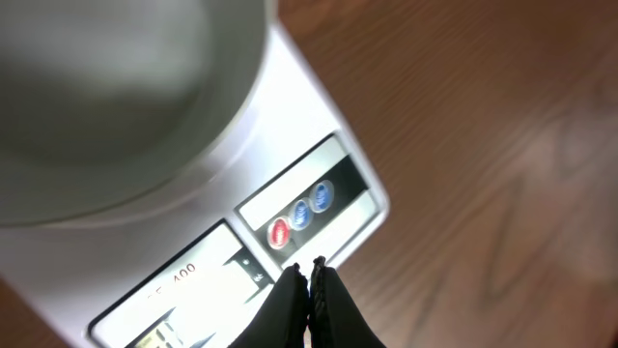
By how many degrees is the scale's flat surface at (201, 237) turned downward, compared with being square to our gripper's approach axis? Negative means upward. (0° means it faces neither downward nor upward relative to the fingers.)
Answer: -26
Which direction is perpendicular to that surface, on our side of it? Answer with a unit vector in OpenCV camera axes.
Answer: (0.44, 0.01, -0.90)
